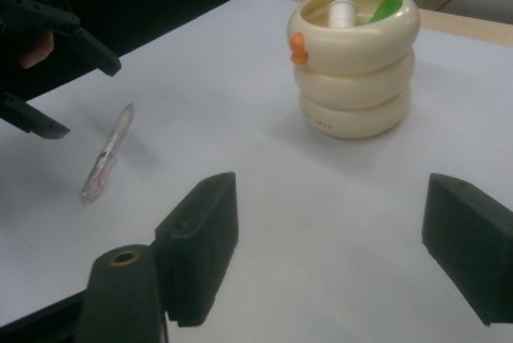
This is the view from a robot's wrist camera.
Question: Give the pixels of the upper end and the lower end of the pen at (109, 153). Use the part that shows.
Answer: (132, 104) and (84, 203)

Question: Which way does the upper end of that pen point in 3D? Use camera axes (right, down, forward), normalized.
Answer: [0.02, -0.74, 0.67]

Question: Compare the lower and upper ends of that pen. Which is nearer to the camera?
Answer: lower

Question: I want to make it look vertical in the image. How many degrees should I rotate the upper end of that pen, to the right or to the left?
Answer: turn it left by 25°

